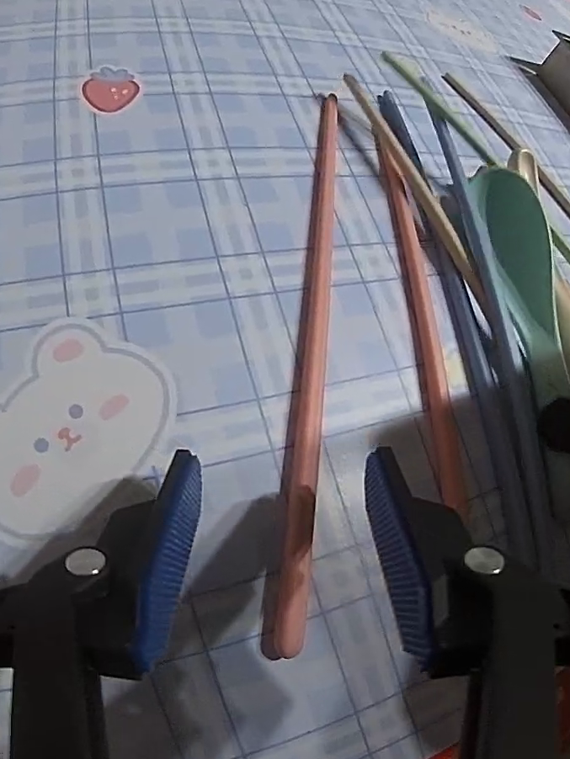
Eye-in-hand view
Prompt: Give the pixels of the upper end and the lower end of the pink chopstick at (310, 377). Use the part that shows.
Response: (329, 94) and (285, 657)

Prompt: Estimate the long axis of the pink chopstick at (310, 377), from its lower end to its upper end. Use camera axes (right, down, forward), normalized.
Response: [0.09, -0.92, 0.39]

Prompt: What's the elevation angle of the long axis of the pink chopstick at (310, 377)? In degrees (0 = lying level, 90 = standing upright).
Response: 0 degrees

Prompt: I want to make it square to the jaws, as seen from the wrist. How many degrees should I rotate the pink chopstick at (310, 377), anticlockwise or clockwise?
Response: turn it anticlockwise by 7 degrees

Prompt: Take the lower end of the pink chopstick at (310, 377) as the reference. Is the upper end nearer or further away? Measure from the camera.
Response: further away

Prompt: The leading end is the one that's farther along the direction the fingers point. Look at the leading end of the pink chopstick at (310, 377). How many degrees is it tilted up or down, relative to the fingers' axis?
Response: up by 47 degrees

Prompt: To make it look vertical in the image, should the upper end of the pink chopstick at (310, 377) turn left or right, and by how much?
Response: turn it left by 4 degrees

